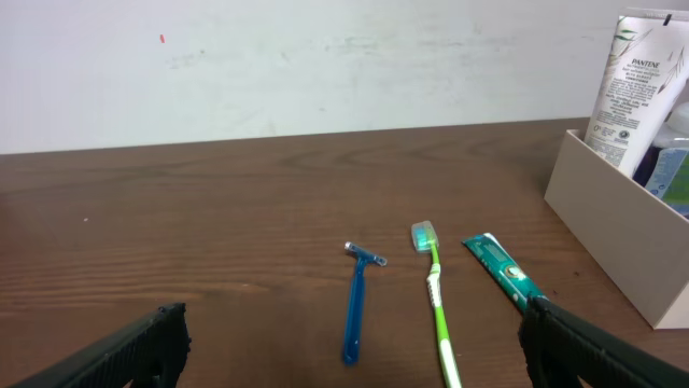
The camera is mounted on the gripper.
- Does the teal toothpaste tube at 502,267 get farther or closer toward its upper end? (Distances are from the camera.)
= Farther
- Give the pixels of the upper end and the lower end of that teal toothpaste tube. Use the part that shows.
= 473,233 and 535,306
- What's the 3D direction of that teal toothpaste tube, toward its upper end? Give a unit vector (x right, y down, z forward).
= [-0.17, -0.47, 0.87]
